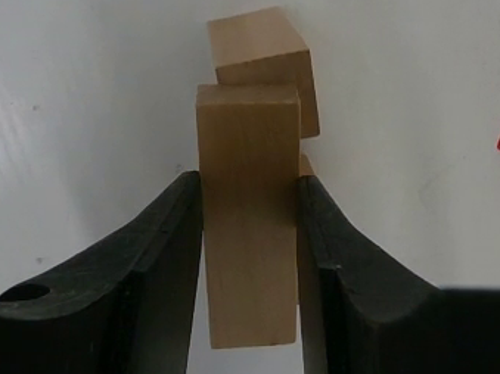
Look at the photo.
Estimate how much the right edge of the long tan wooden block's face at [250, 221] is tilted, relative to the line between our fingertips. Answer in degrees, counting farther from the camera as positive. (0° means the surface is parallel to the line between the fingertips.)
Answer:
4
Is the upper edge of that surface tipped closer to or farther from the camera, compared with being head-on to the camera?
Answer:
closer to the camera
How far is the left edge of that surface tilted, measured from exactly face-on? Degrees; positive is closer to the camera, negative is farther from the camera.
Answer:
2
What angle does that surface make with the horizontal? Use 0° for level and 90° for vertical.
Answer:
5°
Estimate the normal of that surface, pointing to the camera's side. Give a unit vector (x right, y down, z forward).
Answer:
[0.03, 0.50, -0.87]
